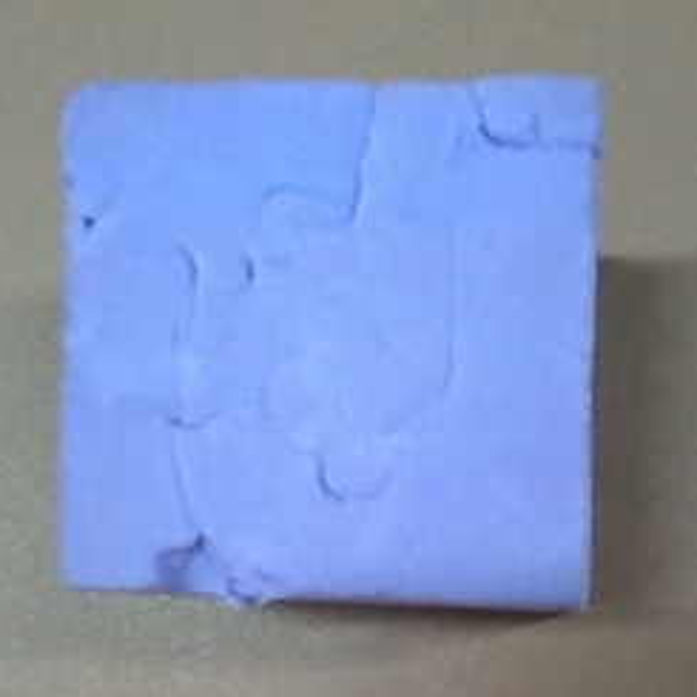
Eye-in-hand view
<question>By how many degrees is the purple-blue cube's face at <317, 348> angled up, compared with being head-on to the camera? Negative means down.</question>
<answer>12</answer>
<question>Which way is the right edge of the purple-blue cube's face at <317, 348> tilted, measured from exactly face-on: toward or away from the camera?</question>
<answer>toward the camera</answer>
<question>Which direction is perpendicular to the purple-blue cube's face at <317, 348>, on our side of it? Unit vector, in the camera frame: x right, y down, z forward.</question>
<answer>[-0.18, -0.21, -0.96]</answer>
